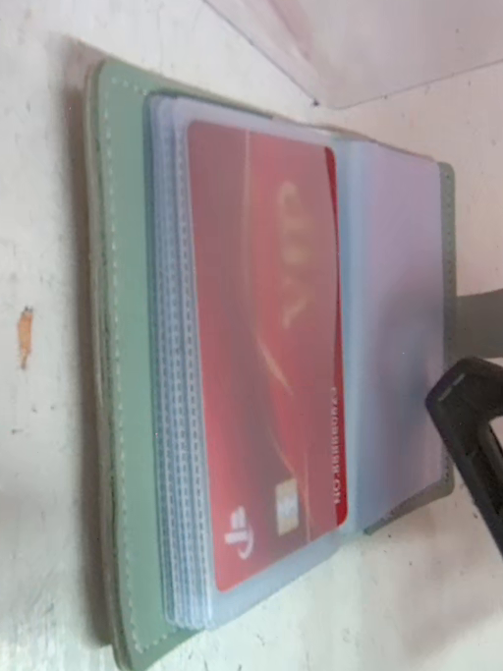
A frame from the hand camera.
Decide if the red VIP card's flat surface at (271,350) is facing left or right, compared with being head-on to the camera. right
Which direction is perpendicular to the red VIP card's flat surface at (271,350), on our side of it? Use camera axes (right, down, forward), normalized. [0.80, -0.02, -0.60]
